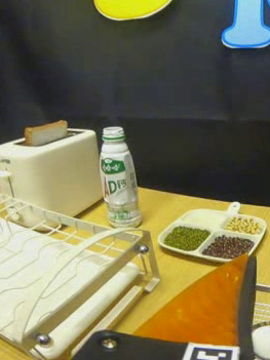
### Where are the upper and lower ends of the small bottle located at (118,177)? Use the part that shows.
(112,126) and (127,228)

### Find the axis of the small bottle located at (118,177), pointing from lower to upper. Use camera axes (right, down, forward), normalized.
x=-0.11, y=-0.96, z=-0.27

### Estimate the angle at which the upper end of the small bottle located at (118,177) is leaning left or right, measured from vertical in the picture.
Left by 8°

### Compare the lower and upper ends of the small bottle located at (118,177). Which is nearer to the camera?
Upper

